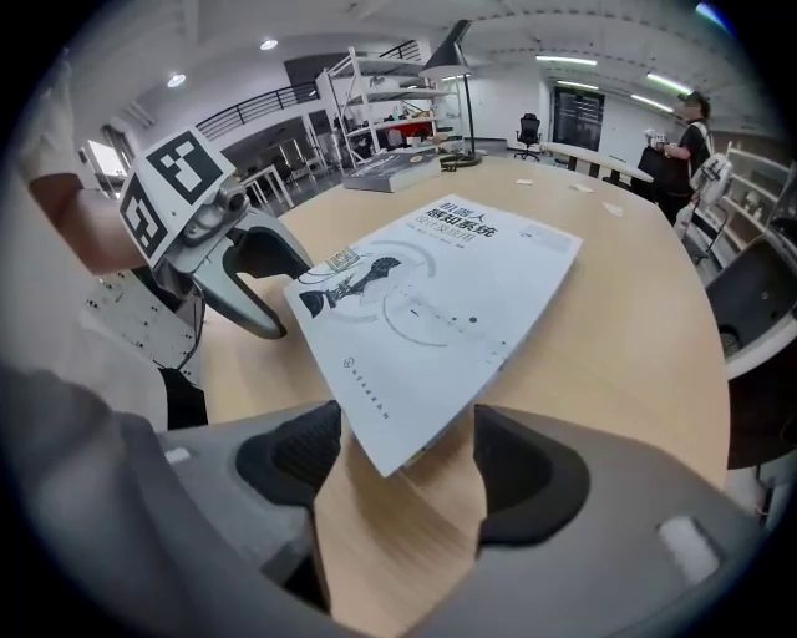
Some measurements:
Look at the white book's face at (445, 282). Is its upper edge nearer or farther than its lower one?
Farther
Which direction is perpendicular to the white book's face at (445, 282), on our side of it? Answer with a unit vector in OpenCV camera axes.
x=-0.17, y=-0.59, z=-0.79
